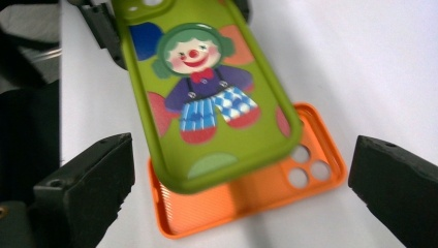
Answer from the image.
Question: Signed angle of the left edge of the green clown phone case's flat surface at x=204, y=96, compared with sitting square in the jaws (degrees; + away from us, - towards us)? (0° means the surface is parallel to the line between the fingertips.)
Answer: 4

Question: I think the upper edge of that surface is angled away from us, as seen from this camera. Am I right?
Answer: Yes

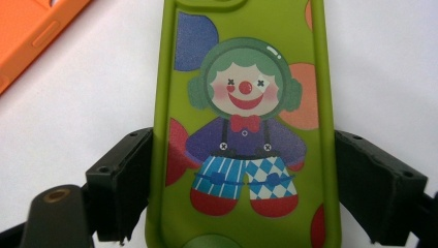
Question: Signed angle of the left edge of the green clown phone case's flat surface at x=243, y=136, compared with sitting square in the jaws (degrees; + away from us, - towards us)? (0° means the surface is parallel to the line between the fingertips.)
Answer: 1

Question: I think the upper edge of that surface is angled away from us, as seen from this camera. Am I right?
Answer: Yes

